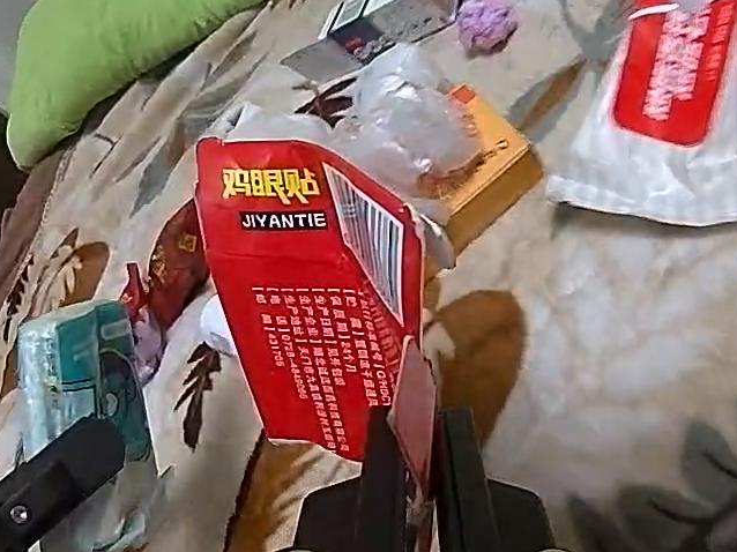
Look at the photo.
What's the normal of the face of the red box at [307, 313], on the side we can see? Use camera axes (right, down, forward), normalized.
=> (-0.24, 0.21, -0.95)
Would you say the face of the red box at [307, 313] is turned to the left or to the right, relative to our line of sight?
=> left
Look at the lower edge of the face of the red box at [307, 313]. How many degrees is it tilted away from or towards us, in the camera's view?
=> away by 16°
